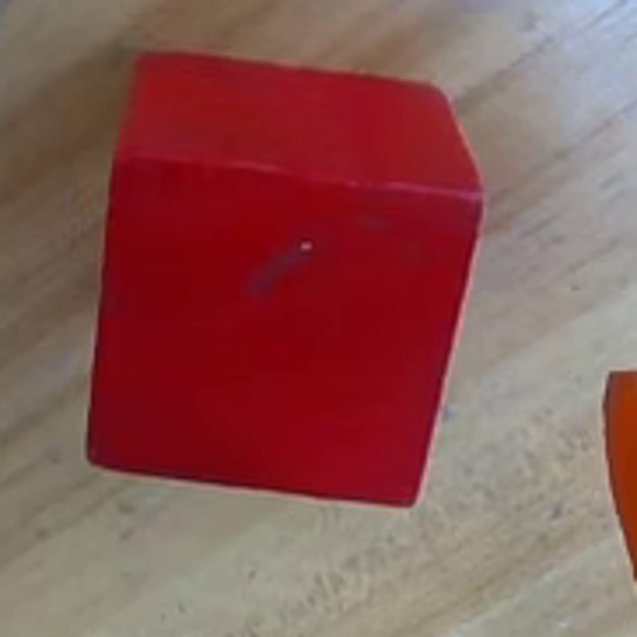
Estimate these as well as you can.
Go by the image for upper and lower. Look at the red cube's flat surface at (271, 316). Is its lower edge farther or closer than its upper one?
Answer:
farther
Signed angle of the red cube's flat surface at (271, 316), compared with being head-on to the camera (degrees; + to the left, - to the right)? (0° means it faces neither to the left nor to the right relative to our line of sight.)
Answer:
-1
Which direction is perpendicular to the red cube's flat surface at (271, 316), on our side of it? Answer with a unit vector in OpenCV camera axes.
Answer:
(0.05, 0.44, -0.90)
